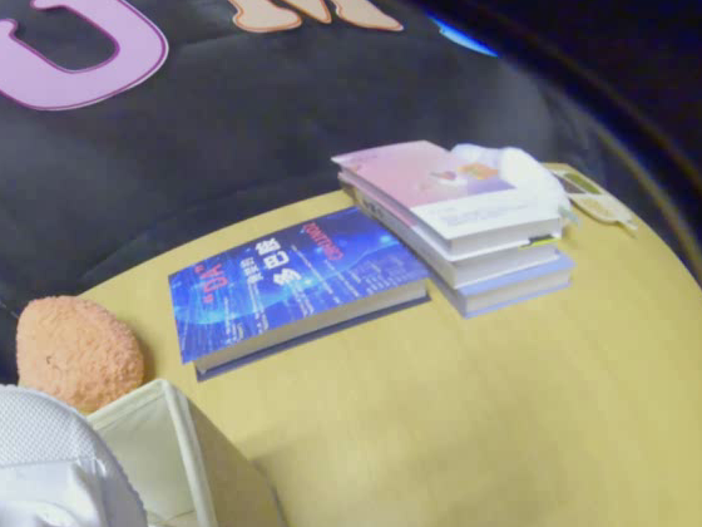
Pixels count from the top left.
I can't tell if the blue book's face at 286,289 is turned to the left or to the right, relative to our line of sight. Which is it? Left
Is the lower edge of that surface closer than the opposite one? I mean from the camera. Yes
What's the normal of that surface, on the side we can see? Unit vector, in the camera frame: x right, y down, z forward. x=-0.19, y=-0.76, z=-0.63
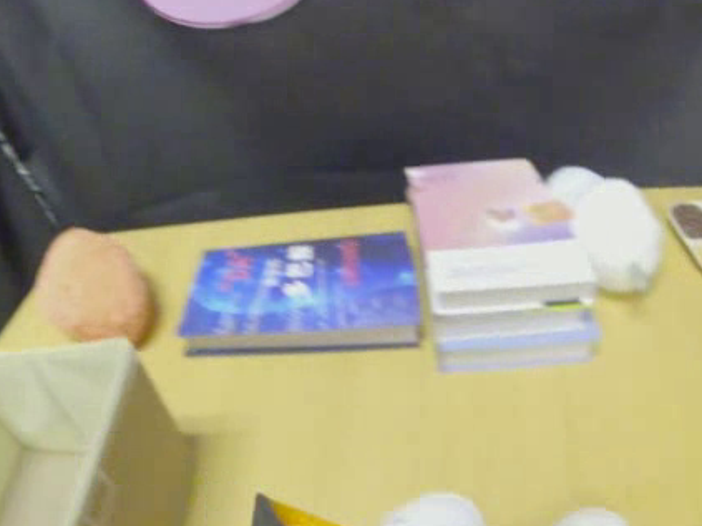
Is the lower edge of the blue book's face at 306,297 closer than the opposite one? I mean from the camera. Yes
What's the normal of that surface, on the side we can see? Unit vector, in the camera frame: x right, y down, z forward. x=-0.13, y=-0.79, z=-0.60
